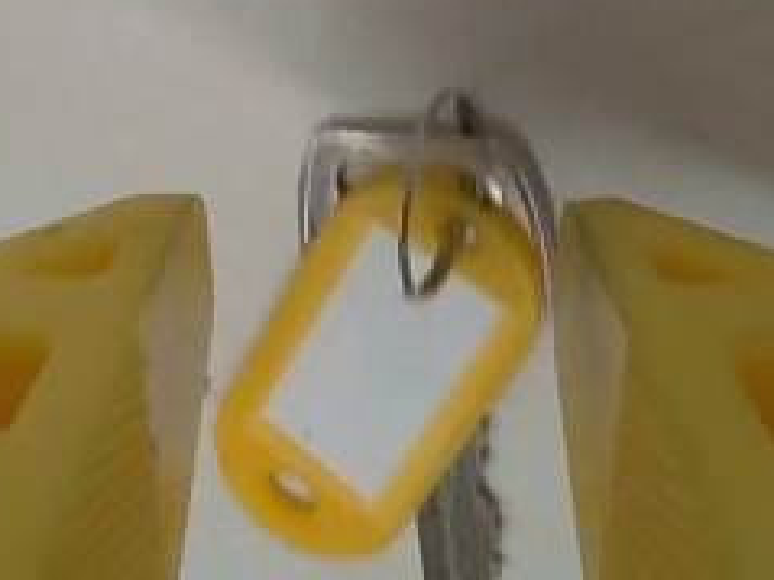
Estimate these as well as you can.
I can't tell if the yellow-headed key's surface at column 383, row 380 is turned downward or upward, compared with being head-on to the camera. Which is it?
Downward
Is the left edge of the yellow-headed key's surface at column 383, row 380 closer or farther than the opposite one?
Farther
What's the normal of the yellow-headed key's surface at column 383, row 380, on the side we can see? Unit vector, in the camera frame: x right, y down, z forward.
[-0.27, 0.53, -0.80]
